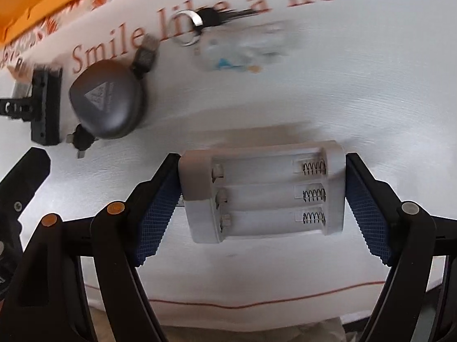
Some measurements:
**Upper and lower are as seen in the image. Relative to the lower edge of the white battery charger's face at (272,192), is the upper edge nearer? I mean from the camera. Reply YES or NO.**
YES

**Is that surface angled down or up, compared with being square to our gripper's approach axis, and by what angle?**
18 deg up.

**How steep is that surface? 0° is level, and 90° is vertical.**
2 deg.

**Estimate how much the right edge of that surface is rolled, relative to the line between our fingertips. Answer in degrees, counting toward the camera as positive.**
2

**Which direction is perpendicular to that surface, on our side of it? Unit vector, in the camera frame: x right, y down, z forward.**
(-0.16, 0.25, -0.95)

